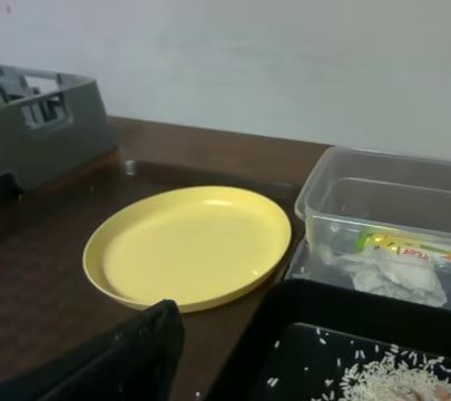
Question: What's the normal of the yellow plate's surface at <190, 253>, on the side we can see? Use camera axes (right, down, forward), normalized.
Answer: x=-0.11, y=-0.85, z=-0.52

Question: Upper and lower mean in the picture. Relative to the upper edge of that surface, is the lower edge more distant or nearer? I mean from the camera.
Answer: Nearer

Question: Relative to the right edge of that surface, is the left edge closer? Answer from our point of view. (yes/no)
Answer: No

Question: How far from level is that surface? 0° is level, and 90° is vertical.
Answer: 1 degree

